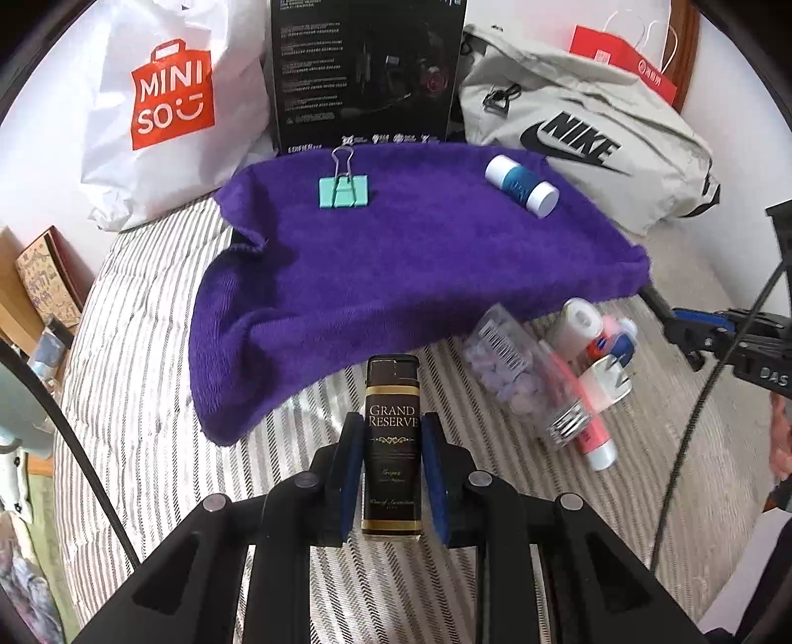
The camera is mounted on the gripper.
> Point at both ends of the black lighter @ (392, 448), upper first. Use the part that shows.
(389, 354) and (395, 540)
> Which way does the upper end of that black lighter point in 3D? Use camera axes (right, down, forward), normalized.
x=-0.04, y=-0.84, z=0.54
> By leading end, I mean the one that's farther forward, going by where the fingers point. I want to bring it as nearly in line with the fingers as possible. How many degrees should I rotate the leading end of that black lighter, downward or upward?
turn it 46° down
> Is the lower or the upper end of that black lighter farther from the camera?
upper
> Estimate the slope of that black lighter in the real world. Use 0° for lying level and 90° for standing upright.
2°
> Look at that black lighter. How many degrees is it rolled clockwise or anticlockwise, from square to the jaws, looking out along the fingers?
3° anticlockwise
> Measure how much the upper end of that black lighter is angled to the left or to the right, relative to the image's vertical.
2° left
